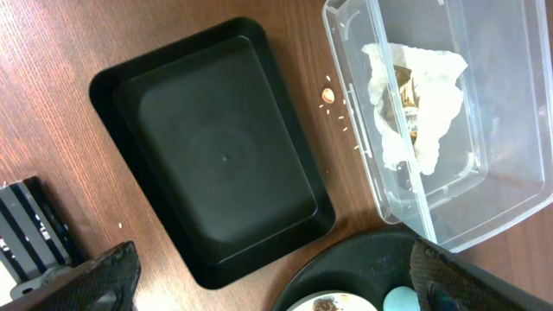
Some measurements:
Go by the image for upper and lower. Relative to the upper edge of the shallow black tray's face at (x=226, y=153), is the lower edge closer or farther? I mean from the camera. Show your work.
Normal (right, down, forward): (0.22, 0.17, -0.96)
Result: Farther.

